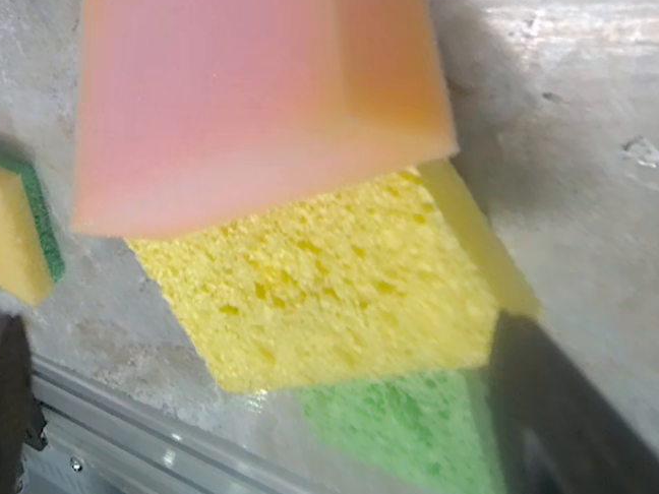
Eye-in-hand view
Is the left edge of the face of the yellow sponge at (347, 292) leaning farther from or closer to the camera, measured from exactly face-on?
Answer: farther
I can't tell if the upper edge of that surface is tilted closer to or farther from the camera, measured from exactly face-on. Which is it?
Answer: closer
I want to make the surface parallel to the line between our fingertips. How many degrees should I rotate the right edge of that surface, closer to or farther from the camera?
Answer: turn it 35° farther from the camera
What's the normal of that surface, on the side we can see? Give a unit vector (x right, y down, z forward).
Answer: [-0.49, 0.61, -0.62]
